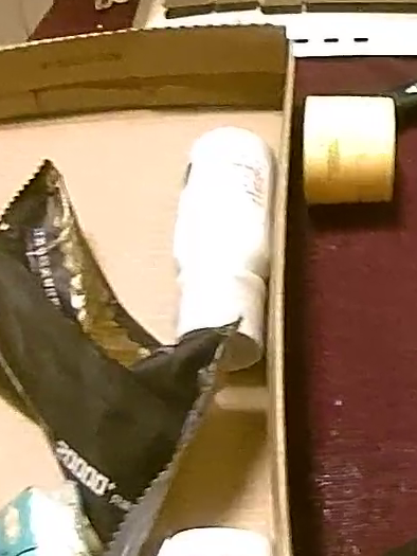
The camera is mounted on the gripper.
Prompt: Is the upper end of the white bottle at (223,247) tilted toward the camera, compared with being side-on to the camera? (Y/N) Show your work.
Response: Ends: upper (234,127); lower (221,369)
Axis, lower to upper (right, down, forward): (0.05, -0.85, 0.52)
Result: N

